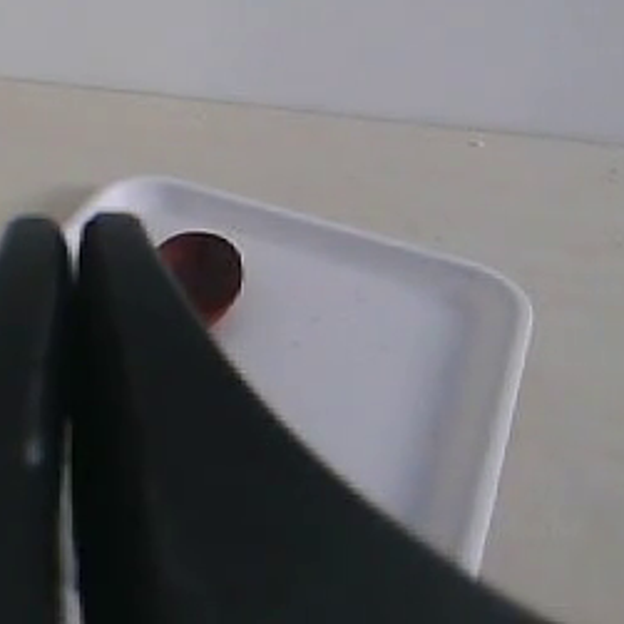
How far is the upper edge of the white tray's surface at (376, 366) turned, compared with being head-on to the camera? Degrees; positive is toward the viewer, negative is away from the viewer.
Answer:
-54
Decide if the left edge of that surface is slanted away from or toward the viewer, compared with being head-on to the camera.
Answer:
Toward
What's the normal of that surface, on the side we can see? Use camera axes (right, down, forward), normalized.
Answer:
x=0.11, y=-0.83, z=-0.55
